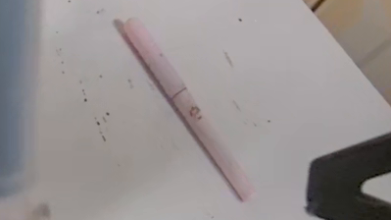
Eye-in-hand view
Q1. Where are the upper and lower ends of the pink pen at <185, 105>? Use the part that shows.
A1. <123, 15> and <250, 198>

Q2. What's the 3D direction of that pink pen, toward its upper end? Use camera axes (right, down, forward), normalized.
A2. [-0.58, -0.81, 0.06]

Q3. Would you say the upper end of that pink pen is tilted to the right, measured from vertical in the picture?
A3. No.

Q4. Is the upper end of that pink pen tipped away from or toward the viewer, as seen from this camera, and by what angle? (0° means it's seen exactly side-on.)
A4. Away by 4°.

